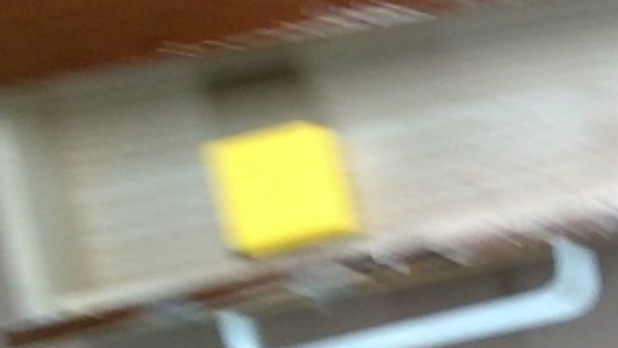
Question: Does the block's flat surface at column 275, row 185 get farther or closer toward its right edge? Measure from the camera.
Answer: closer

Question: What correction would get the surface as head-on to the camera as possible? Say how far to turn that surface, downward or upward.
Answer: turn it 12° down

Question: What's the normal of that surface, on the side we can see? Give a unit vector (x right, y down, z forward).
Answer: [-0.22, -0.21, -0.95]

